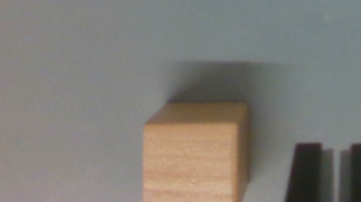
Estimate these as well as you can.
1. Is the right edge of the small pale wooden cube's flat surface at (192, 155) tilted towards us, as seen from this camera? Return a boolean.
True
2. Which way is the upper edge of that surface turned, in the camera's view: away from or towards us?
Towards us.
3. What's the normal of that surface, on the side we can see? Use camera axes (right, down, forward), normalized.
(-0.22, 0.20, -0.96)
